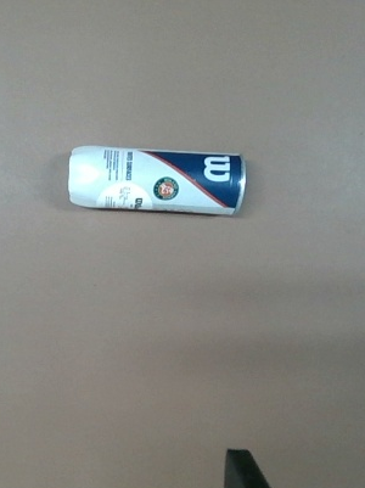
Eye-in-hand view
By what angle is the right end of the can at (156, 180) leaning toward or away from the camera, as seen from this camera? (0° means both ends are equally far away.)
4 degrees away

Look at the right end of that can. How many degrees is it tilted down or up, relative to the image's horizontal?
3 degrees down

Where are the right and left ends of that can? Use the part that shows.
(245, 184) and (68, 176)

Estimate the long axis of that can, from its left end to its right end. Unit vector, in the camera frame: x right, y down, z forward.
[0.99, 0.05, 0.13]

